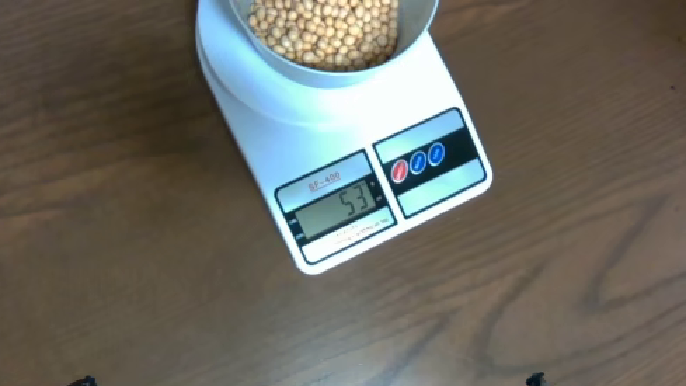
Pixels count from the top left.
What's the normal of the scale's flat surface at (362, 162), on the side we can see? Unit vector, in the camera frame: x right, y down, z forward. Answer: [0.21, -0.10, -0.97]
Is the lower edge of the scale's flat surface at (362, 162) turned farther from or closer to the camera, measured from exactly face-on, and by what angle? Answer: Closer to the camera by 10 degrees
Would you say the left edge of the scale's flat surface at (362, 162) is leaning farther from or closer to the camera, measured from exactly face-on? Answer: Closer to the camera
